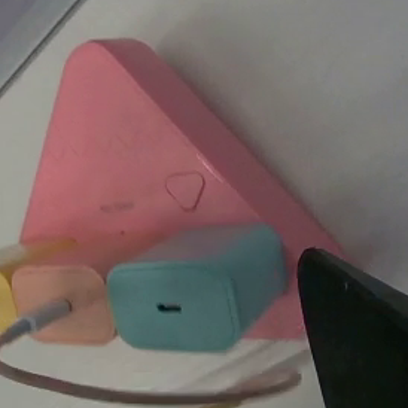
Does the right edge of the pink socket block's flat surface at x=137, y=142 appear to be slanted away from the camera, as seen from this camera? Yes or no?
No
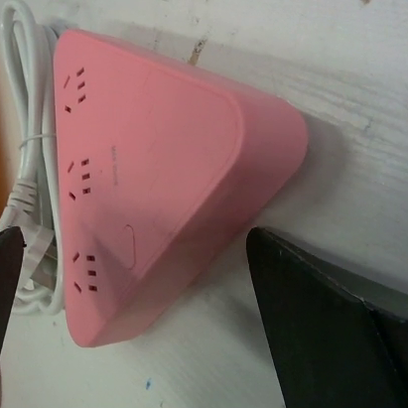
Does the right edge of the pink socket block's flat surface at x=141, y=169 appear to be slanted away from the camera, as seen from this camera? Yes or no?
No
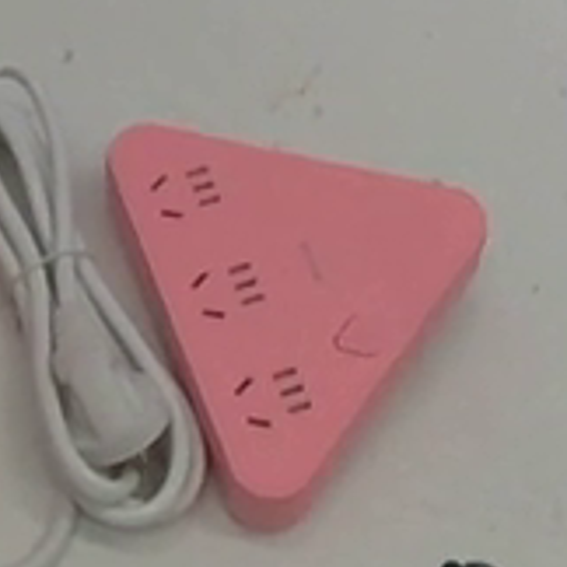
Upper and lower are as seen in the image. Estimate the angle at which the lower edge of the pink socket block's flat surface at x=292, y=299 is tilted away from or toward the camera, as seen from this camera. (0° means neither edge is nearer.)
29 degrees toward the camera
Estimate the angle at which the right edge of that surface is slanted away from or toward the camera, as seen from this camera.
3 degrees away from the camera
